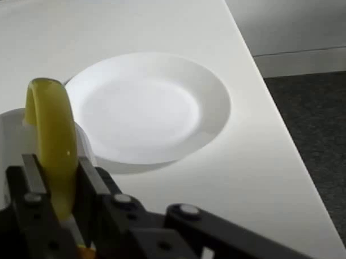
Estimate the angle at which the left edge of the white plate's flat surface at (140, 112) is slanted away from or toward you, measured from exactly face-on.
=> 1 degree toward me
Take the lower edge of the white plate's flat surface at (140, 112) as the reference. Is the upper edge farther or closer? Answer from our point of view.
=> farther
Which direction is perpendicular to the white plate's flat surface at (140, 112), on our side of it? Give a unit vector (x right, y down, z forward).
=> (0.06, -0.69, -0.72)
